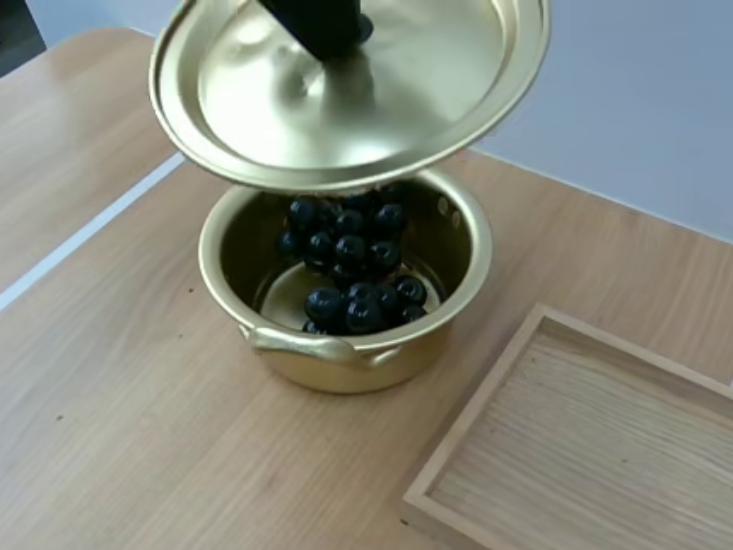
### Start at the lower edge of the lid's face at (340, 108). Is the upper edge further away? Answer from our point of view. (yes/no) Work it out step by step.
Normal (right, down, forward): [-0.14, -0.55, -0.82]
Result: Yes

